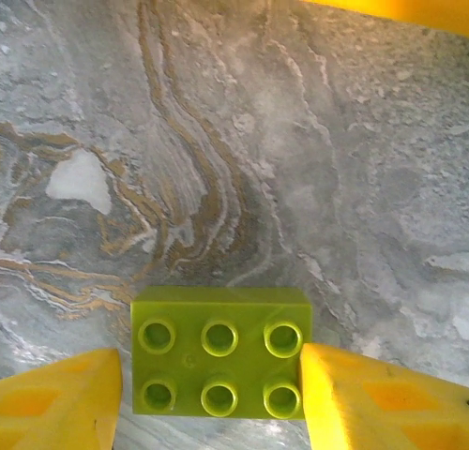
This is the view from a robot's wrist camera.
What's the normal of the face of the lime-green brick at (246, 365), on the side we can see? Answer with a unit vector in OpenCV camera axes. [-0.01, 0.03, -1.00]
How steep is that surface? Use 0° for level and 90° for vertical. 2°
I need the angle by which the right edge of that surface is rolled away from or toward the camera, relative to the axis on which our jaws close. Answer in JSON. {"direction": "toward", "degrees": 5}
